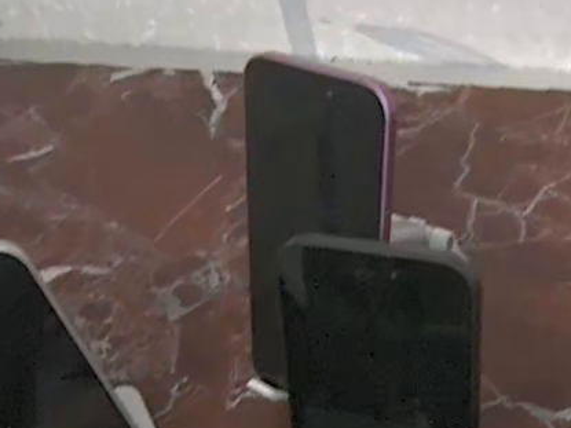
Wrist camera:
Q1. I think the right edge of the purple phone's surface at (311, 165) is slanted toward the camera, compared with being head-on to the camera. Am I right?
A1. yes

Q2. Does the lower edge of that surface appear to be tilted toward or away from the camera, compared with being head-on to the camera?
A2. away

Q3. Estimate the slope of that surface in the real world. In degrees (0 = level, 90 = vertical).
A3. 63°

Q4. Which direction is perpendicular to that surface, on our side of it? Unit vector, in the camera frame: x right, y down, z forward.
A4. [-0.59, 0.30, -0.75]

